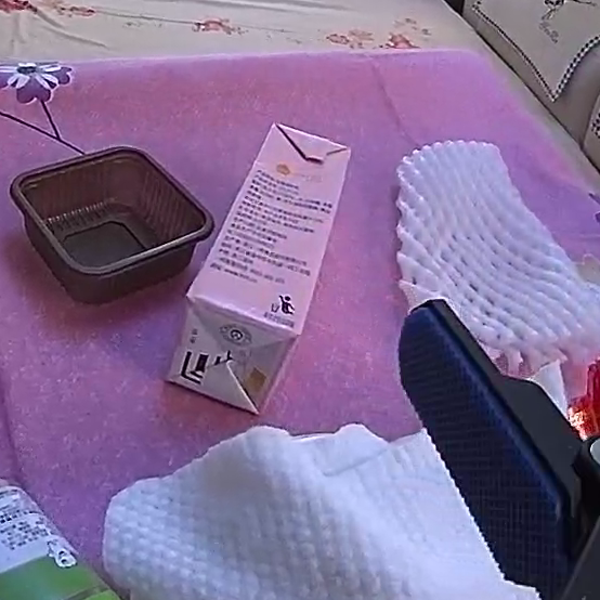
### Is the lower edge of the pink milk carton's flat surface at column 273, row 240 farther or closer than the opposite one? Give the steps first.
Normal (right, down, forward): x=0.26, y=-0.68, z=-0.69
Result: closer

